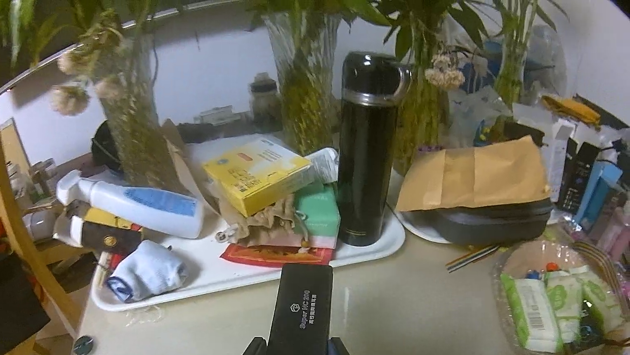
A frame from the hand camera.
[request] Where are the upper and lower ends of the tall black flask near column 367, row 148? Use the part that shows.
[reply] column 374, row 53 and column 355, row 245
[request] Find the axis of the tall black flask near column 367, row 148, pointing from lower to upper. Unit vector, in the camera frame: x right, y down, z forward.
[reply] x=0.01, y=-0.87, z=-0.50
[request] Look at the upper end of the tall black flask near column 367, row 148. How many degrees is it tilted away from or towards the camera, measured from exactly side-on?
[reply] 27° towards the camera
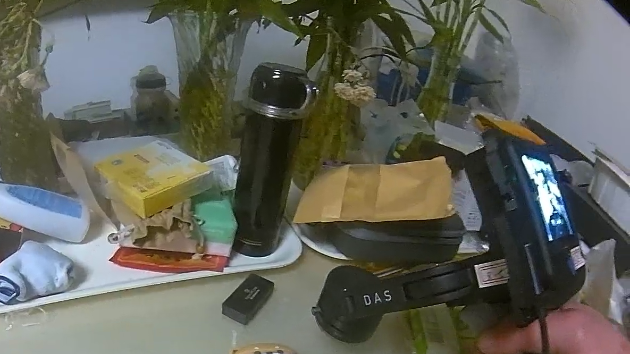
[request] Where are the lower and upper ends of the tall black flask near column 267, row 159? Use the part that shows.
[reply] column 251, row 256 and column 281, row 64
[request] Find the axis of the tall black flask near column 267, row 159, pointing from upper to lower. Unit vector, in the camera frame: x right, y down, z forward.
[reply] x=-0.22, y=0.88, z=0.41
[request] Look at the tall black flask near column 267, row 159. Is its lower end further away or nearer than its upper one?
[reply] Further away
